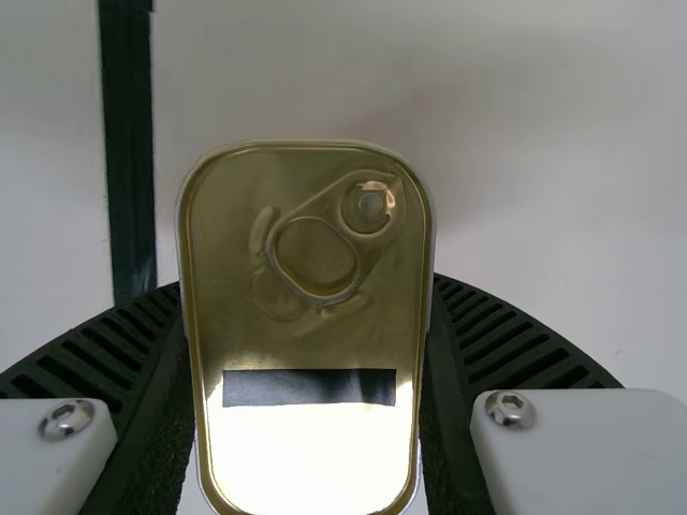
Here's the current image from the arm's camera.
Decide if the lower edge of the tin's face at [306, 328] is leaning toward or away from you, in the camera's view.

away

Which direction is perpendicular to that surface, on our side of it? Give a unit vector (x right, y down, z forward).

(0.03, 0.17, -0.99)

